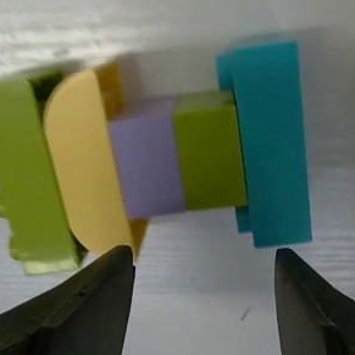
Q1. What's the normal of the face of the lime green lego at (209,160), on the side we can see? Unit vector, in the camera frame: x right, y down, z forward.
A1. x=-0.08, y=0.32, z=-0.94

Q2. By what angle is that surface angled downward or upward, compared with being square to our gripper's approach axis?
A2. Upward by 29 deg

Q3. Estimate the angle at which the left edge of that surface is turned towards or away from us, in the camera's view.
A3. Away from us by 1 deg

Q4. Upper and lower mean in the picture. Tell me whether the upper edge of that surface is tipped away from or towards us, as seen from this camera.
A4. Towards us

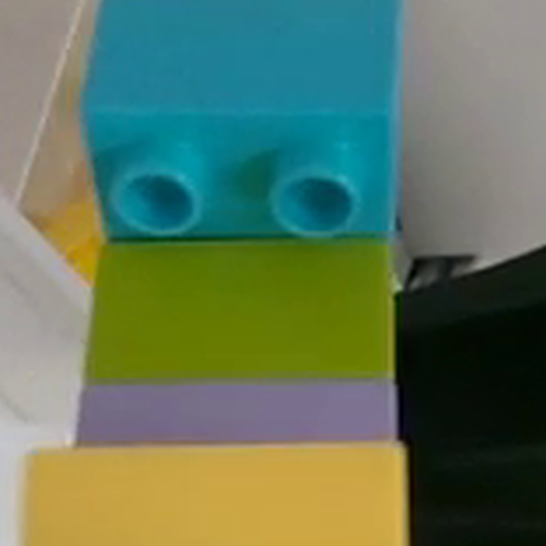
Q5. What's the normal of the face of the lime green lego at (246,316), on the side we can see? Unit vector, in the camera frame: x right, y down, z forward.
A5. x=-0.03, y=-0.65, z=-0.76

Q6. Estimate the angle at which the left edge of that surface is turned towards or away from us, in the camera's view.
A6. Away from us by 3 deg

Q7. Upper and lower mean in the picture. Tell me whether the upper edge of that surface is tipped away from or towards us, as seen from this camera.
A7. Away from us

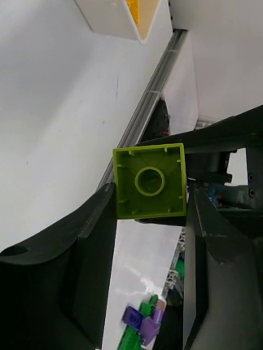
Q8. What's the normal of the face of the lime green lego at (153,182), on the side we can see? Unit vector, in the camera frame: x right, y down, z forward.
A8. x=-0.16, y=-0.05, z=-0.98

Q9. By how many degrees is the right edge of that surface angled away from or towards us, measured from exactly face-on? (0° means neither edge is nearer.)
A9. Towards us by 6 deg

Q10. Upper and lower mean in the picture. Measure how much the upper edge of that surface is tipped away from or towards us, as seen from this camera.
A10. Away from us by 2 deg

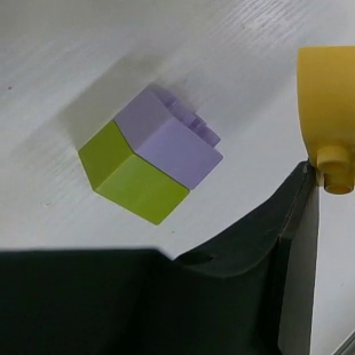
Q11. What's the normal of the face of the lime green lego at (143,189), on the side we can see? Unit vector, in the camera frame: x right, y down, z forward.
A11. x=0.27, y=0.53, z=-0.80

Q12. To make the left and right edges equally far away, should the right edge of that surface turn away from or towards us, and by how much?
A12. Turn it towards us by 15 deg

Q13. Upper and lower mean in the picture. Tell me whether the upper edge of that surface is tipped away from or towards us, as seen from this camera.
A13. Towards us

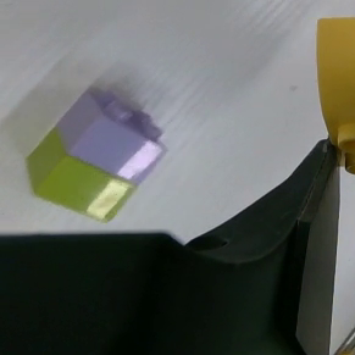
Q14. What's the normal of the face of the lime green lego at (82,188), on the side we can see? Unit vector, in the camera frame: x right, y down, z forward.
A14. x=0.21, y=0.49, z=-0.85

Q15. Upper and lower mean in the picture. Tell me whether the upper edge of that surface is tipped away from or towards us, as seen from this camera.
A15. Towards us

